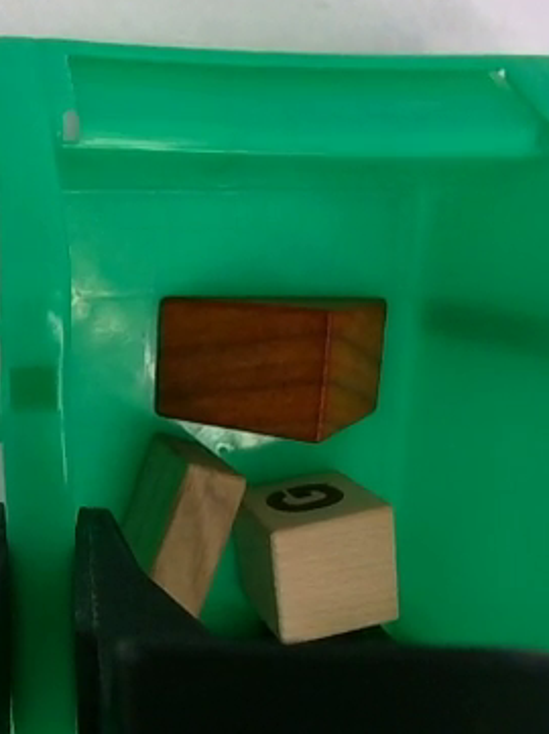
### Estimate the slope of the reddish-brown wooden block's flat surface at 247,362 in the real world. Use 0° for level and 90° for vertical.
46 degrees.

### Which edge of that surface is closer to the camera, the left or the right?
The right edge.

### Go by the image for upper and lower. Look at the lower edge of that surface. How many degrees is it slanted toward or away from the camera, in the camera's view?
9 degrees away from the camera.

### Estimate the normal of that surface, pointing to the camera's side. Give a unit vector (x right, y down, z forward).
x=-0.42, y=0.15, z=-0.90

